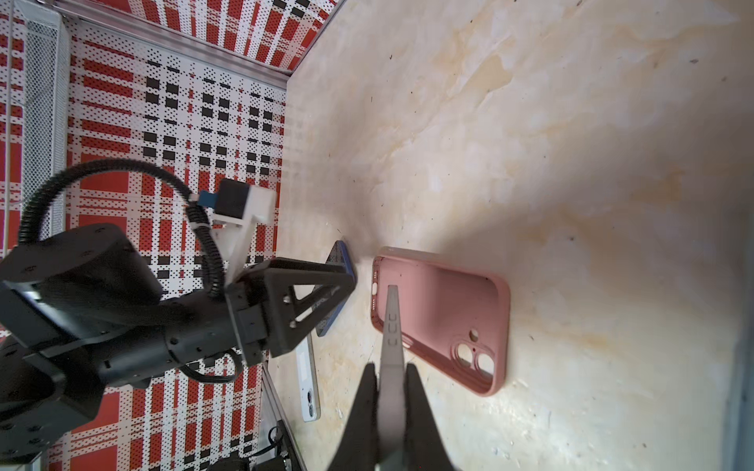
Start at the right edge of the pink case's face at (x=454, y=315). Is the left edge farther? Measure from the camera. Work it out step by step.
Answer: Normal (right, down, forward): x=-0.83, y=-0.04, z=-0.55
Result: Yes
